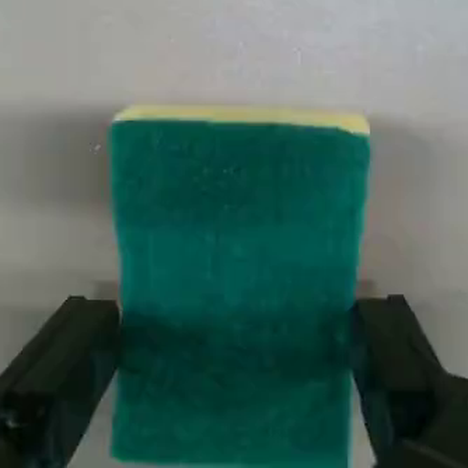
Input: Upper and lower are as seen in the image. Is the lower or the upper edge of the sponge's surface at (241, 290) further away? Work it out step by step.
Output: Normal (right, down, forward): [-0.08, 0.30, -0.95]
Result: the lower edge
